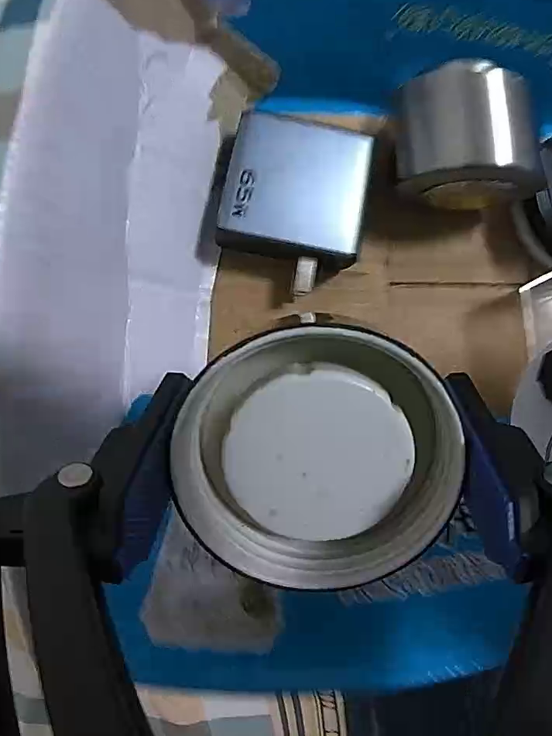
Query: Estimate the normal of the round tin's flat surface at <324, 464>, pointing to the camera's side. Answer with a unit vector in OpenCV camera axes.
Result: (-0.01, -0.12, -0.99)
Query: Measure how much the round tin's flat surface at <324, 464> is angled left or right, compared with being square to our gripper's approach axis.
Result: right by 4°
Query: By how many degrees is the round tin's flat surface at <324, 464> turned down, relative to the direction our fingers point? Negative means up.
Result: -36
